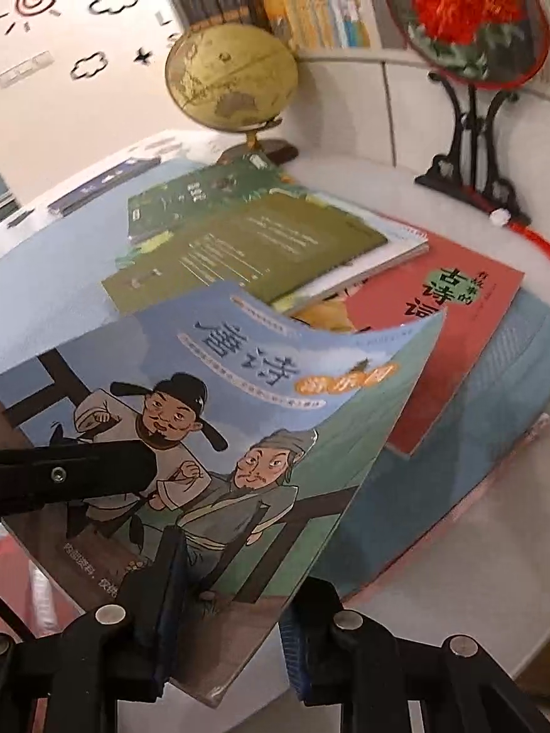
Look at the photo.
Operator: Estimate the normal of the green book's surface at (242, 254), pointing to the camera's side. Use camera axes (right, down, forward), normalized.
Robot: [-0.20, -0.66, -0.72]
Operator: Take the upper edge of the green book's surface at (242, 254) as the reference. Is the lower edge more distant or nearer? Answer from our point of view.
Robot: nearer
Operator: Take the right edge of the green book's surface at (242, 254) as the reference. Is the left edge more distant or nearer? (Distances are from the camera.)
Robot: more distant
